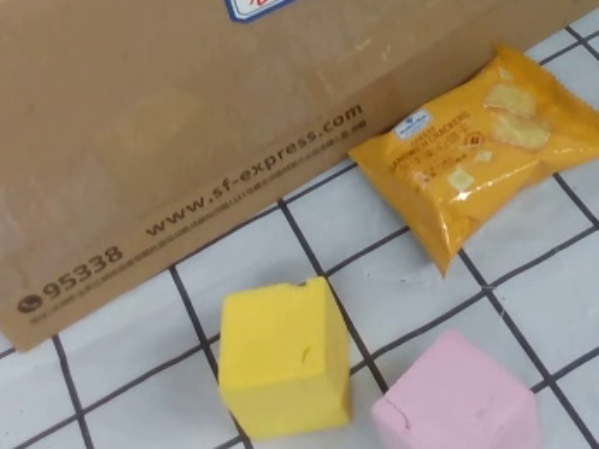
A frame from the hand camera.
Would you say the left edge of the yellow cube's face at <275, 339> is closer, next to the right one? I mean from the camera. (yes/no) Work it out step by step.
Normal (right, down, forward): x=-0.28, y=-0.56, z=-0.78
Result: no

